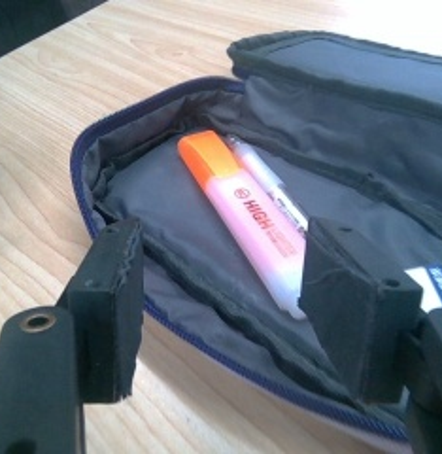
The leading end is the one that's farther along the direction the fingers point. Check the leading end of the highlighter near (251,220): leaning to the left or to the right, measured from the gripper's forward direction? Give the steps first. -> Ends: upper (192,130); lower (312,313)
Axis, lower to upper (right, down, forward): (-0.40, -0.69, 0.61)
Fingers: (-0.08, -0.30, 0.95)
Result: Left.
